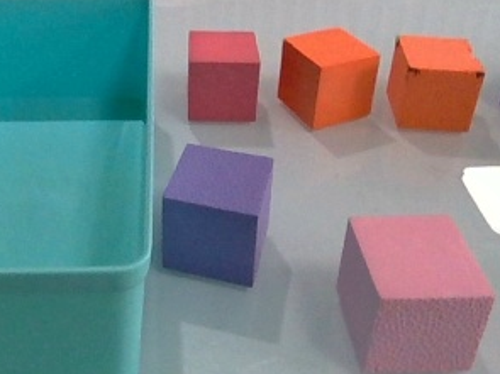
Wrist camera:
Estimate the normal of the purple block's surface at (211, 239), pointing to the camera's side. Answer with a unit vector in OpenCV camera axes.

[-0.17, 0.63, -0.76]

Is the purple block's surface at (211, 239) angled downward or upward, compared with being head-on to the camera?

downward

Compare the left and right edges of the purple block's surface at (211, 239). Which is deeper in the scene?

the left edge

